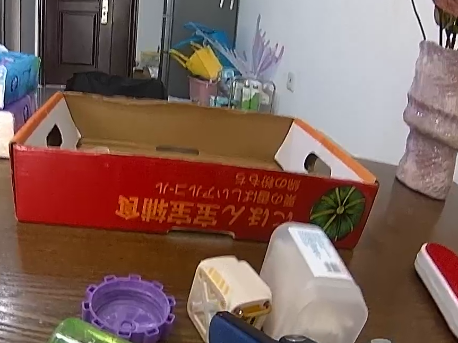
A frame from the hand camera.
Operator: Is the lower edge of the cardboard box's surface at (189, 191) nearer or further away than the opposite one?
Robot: Further away
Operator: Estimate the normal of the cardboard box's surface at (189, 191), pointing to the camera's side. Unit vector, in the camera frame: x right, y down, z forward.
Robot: (0.20, 0.43, -0.88)
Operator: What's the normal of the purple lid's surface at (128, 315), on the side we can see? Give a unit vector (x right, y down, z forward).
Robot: (0.15, -0.95, -0.27)
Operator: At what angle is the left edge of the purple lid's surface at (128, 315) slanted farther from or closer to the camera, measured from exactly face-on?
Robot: 8 deg closer to the camera
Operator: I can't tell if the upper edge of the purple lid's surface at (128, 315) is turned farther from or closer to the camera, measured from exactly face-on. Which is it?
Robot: Farther from the camera
